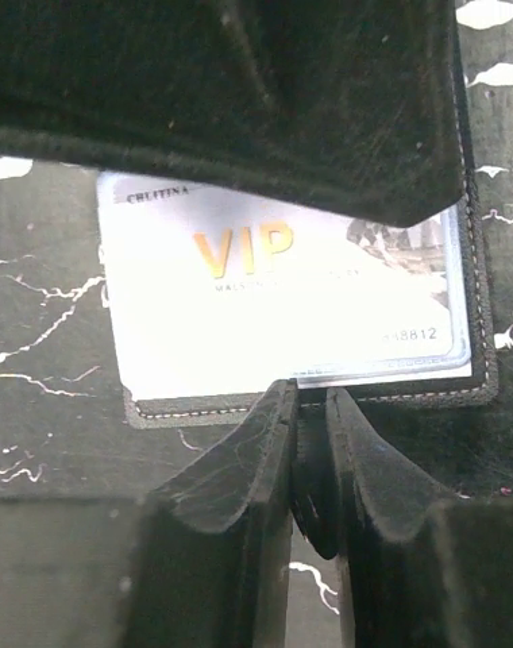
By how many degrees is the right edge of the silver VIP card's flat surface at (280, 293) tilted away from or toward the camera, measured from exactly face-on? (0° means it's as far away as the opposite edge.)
19 degrees toward

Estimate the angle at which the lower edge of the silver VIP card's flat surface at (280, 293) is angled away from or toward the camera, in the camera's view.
6 degrees away

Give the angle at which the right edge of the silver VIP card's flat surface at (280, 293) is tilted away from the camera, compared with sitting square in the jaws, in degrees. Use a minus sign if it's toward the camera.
-15

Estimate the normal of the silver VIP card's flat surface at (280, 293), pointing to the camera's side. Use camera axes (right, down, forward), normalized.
[-0.36, 0.15, -0.92]

